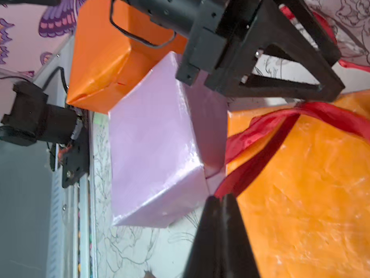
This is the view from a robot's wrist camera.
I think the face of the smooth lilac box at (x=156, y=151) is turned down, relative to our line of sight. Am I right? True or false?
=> false
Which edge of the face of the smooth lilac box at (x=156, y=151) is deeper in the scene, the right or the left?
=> left
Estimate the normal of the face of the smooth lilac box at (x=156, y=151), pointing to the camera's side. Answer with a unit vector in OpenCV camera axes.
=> x=-0.68, y=-0.17, z=-0.71
